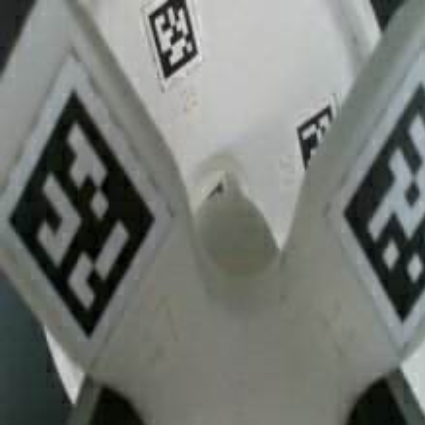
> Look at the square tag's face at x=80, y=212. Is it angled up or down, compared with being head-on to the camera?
Down
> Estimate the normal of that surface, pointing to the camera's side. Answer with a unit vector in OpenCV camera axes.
(0.08, 0.32, -0.94)
